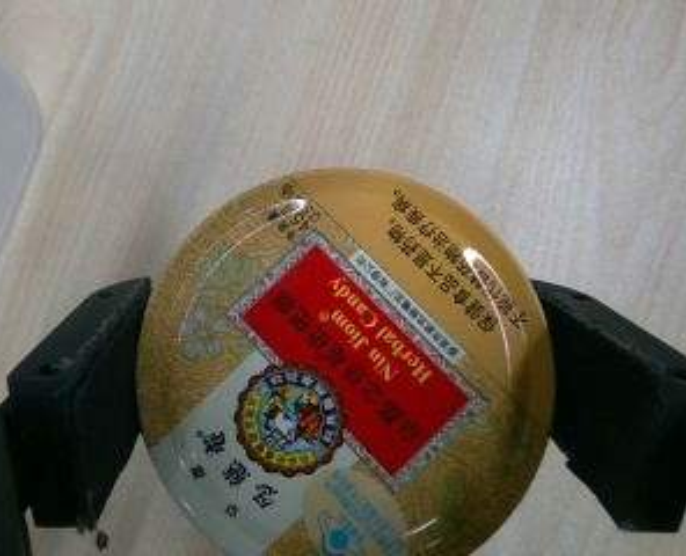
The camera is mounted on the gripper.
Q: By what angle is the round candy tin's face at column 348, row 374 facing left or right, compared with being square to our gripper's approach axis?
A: Left by 2 deg.
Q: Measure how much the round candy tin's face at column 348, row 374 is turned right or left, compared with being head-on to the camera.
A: Right by 4 deg.
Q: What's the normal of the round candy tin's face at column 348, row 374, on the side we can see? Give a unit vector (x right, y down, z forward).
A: [0.07, -0.02, -1.00]
